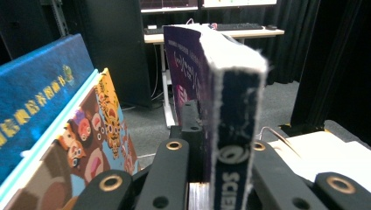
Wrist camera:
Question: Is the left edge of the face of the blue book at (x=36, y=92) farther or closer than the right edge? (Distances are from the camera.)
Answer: closer

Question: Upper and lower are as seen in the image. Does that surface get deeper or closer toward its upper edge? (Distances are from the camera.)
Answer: deeper

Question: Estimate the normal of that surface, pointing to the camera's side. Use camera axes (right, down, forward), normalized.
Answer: (0.98, -0.21, 0.01)

